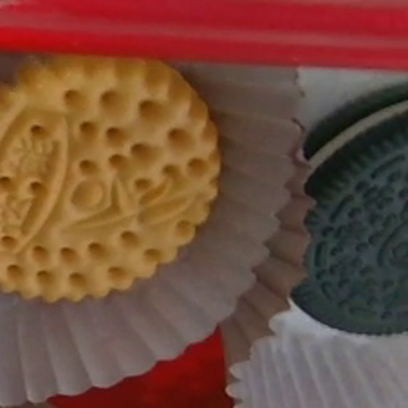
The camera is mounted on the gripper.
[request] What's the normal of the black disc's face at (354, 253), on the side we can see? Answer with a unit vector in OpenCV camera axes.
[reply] x=0.32, y=0.46, z=-0.83
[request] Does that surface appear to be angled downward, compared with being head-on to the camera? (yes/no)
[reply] yes
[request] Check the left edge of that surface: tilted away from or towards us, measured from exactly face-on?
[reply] towards
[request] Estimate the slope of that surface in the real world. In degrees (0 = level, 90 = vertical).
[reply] 1 degree
